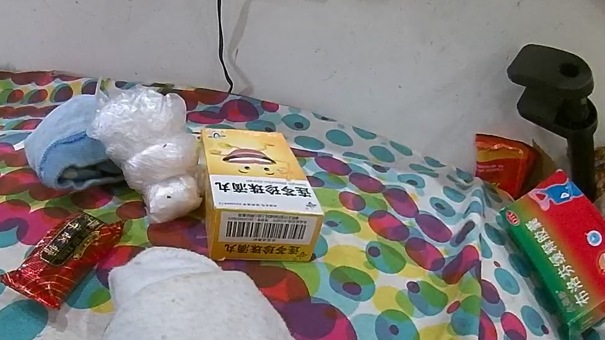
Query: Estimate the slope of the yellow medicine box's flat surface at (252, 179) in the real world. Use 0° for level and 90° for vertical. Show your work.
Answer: Normal (right, down, forward): [0.23, -0.86, -0.46]
Up: [0.23, -0.86, -0.46]
Result: 0 degrees
